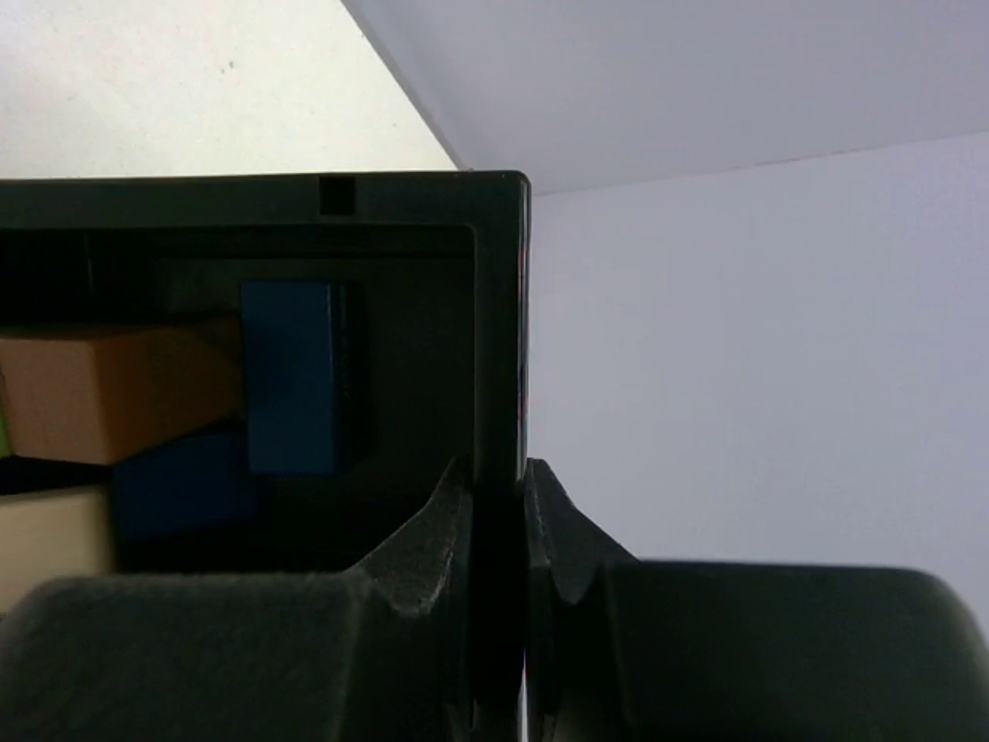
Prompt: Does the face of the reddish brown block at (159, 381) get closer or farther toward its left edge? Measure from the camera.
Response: Closer

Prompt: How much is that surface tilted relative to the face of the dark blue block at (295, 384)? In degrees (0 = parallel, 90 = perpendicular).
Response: 80 degrees

